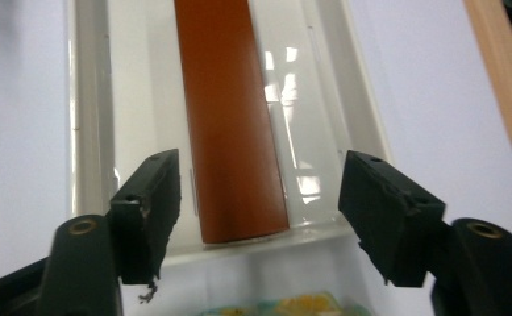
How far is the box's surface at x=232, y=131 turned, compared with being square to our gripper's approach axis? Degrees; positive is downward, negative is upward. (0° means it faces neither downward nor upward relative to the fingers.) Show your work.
Normal (right, down, forward): x=0.20, y=-0.22, z=-0.96
Fingers: x=-0.08, y=-0.30, z=0.95
Result: -30
